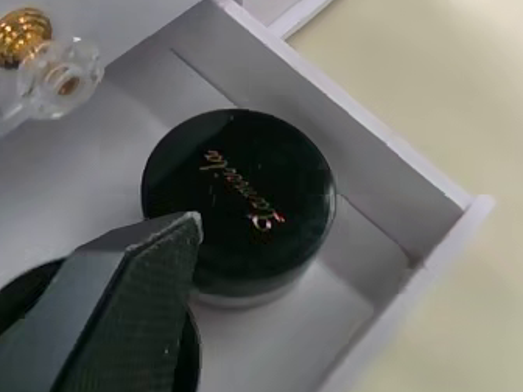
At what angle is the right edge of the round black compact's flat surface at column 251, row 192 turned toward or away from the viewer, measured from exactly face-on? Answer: away by 7°
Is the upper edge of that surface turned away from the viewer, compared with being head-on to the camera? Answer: yes
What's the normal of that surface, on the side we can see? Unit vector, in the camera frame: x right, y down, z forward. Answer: [0.12, -0.45, -0.89]
